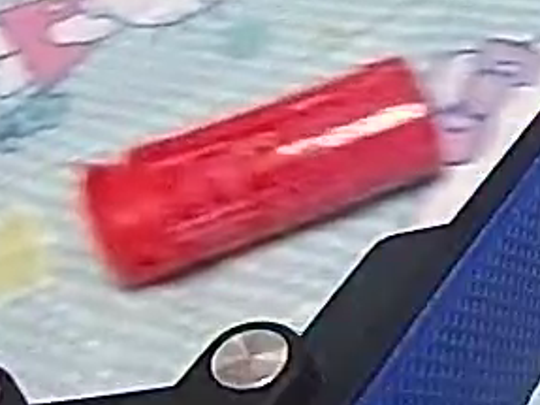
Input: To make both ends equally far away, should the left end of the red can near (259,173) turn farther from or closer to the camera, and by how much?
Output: turn it closer to the camera by 3 degrees
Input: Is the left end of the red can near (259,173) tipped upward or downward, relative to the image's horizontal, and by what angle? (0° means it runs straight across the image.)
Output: downward by 21 degrees
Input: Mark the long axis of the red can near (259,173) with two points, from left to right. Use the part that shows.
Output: (91,235) and (430,108)
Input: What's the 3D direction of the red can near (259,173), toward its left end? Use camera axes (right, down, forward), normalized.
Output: (-0.93, 0.37, 0.05)
